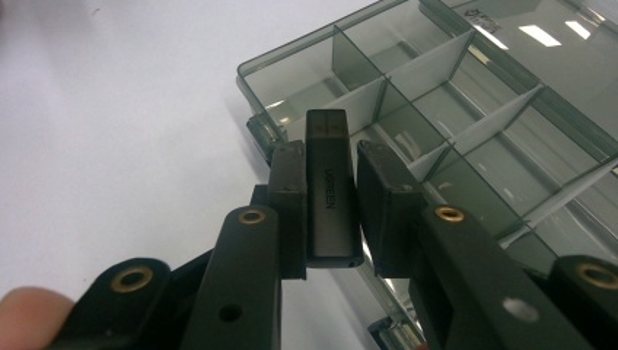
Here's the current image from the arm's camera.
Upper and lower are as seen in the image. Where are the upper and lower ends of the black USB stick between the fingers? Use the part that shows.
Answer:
(328,109) and (333,267)
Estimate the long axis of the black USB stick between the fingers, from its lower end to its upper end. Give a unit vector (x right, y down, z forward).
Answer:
[0.01, -0.83, 0.56]
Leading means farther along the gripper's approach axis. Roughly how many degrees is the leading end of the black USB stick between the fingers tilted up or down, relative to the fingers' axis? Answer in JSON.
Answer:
{"direction": "up", "degrees": 38}
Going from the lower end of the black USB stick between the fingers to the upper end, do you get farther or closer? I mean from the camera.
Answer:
Farther.
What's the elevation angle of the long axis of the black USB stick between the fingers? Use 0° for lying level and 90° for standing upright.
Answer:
9°.
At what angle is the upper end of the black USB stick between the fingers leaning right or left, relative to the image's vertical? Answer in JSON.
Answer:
{"direction": "left", "degrees": 2}
